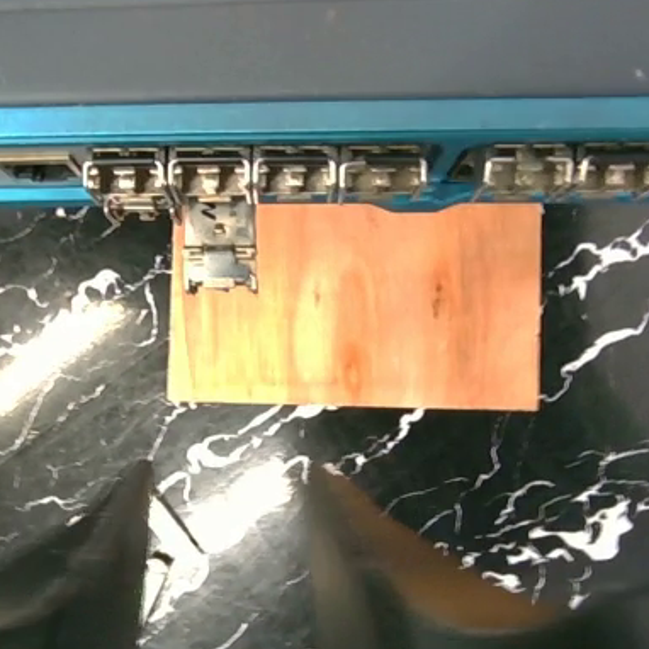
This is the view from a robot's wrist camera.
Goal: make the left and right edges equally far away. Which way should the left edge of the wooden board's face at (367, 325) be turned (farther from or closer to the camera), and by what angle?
turn it farther from the camera by 3°

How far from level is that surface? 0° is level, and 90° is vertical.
1°

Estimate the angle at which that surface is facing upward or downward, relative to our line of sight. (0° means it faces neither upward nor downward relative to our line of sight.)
upward by 6°

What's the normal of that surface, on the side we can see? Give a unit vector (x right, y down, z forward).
(0.00, -0.10, -0.99)

